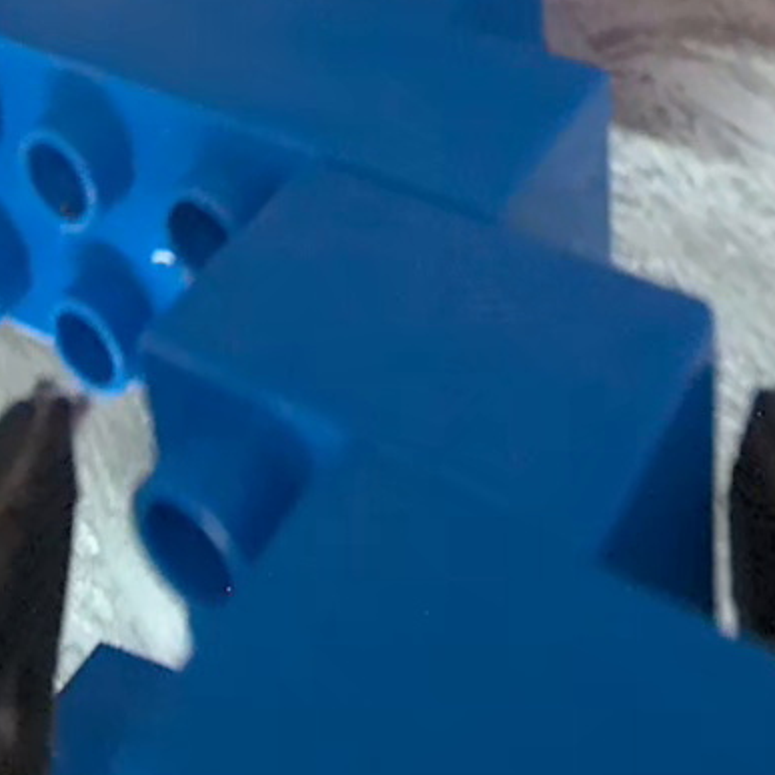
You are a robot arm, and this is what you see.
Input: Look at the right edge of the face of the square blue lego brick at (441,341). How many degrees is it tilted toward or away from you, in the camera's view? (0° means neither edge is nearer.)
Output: 1 deg toward
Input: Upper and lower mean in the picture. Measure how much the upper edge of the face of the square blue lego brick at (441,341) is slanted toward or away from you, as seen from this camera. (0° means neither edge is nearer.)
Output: 43 deg away
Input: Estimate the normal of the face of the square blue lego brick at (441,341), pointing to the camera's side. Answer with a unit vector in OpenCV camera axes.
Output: [-0.03, -0.67, -0.74]
